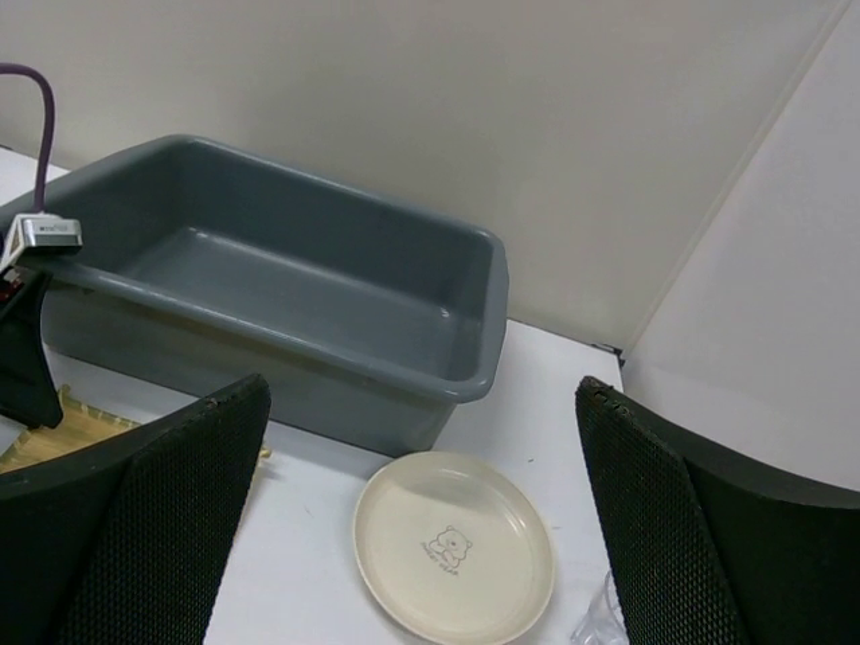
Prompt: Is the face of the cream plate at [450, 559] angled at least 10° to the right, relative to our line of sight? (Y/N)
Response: Y

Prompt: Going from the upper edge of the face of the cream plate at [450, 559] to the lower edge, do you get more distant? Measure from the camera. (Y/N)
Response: N

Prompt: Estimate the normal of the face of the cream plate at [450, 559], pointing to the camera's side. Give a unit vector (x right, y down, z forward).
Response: (0.26, -0.76, -0.60)

